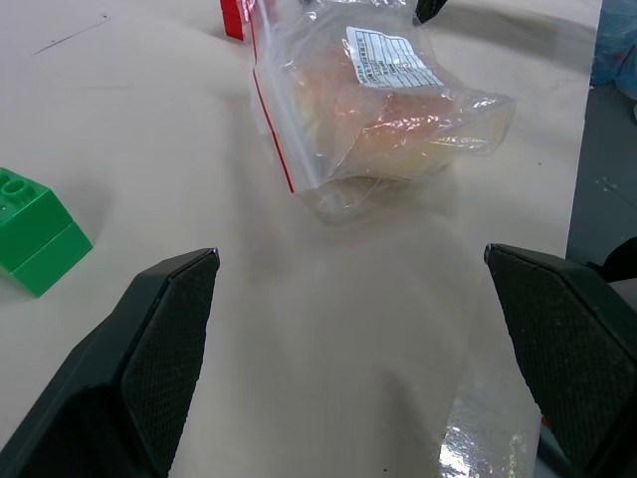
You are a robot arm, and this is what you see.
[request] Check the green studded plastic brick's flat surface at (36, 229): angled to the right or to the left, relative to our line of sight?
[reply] To the right.
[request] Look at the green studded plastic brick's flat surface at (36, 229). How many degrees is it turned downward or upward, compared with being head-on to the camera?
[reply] 20° downward.
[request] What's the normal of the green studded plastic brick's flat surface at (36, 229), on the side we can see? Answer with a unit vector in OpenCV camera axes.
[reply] x=0.86, y=0.31, z=-0.41
